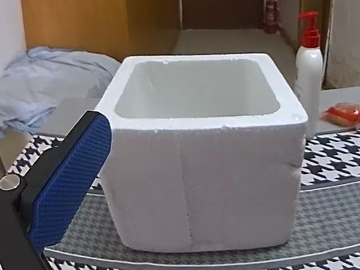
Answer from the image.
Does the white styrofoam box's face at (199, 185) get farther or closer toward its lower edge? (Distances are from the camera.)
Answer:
Farther.
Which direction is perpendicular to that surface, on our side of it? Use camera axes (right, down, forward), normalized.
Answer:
[-0.03, 0.54, -0.84]
